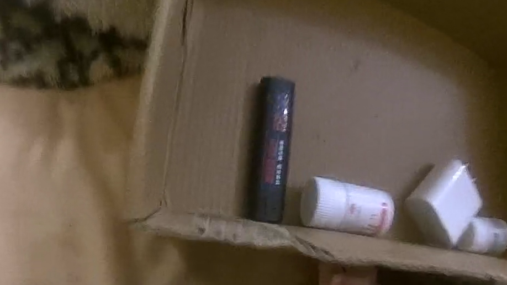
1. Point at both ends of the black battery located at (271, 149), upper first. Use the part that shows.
(275, 76) and (265, 222)
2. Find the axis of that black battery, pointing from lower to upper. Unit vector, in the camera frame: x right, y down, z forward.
x=0.08, y=-0.96, z=0.26
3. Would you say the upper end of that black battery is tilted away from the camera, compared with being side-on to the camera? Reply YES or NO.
YES
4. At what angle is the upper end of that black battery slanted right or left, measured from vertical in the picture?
4 degrees right
